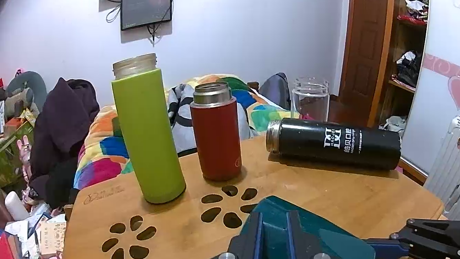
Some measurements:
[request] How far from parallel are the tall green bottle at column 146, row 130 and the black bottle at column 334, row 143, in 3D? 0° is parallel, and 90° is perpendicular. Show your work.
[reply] Ends: upper column 136, row 56; lower column 166, row 202
Axis, lower to upper (right, down, forward): (-0.06, -0.93, -0.36)
Other ends: right column 400, row 154; left column 266, row 135
Other axis, left to right: (0.92, 0.09, -0.38)
Result: 90°
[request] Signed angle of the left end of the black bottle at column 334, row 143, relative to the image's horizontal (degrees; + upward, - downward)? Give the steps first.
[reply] Ends: left column 266, row 135; right column 400, row 154
Result: 8
